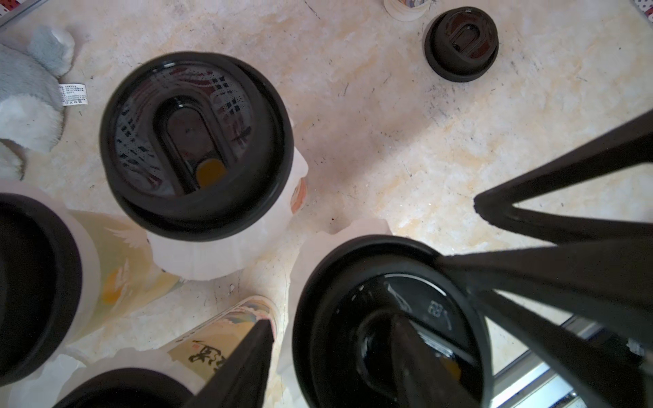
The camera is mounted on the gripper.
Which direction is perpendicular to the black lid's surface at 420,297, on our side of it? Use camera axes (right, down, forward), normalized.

[-0.03, -0.12, -0.99]

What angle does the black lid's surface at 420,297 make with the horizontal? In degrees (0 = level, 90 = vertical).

2 degrees.

